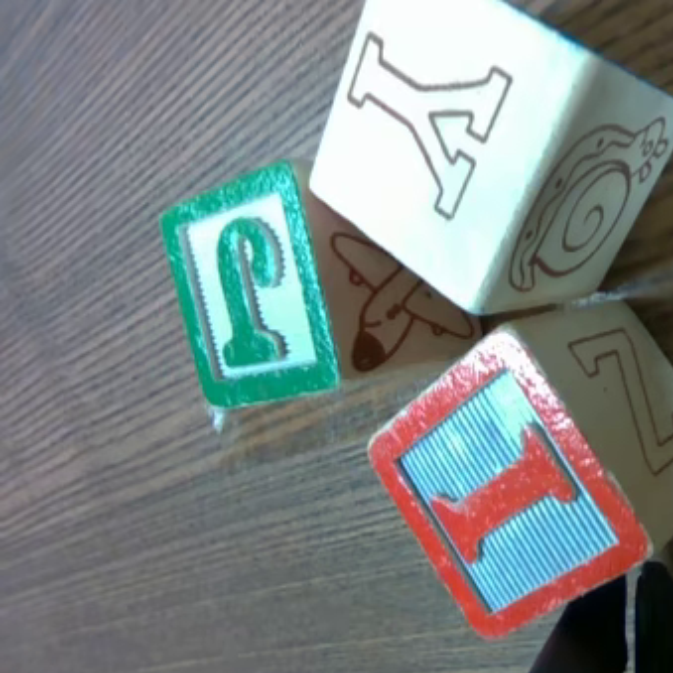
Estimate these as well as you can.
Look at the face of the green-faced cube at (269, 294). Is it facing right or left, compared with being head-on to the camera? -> left
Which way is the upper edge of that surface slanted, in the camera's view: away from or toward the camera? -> toward
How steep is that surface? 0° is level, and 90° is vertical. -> 0 deg
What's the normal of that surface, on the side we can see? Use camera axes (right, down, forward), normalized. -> [-0.75, 0.15, -0.64]
